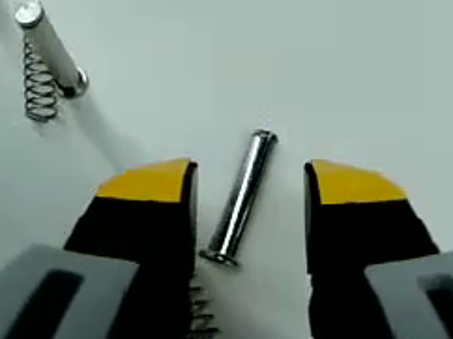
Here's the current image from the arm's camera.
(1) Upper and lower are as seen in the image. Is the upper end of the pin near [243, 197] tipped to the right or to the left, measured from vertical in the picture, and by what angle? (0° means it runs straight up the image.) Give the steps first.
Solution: Ends: upper [265, 129]; lower [219, 263]
Result: To the right by 19 deg
